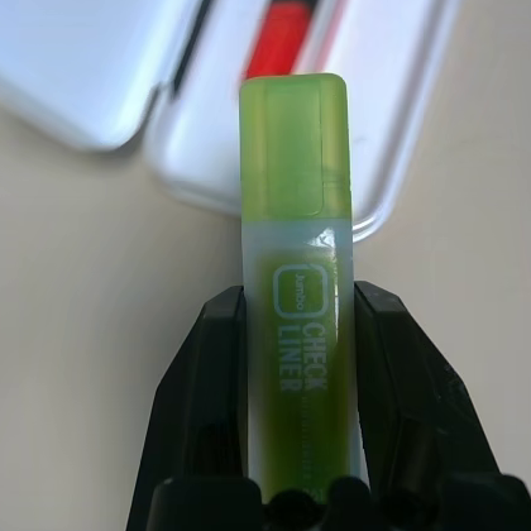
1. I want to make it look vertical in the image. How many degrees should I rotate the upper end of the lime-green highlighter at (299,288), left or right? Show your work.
Ends: upper (295,75); lower (303,502)
Result: turn it 1 deg right
